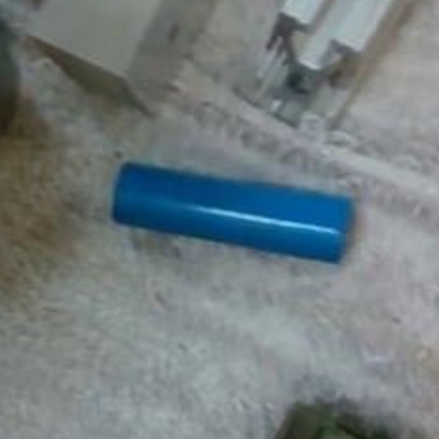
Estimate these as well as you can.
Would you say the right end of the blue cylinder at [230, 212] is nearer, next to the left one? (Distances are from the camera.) yes
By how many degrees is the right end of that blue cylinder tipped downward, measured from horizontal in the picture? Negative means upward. 9
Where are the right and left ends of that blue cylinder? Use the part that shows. [350, 231] and [114, 193]
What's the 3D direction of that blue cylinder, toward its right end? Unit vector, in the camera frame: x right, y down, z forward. [0.97, 0.17, -0.18]
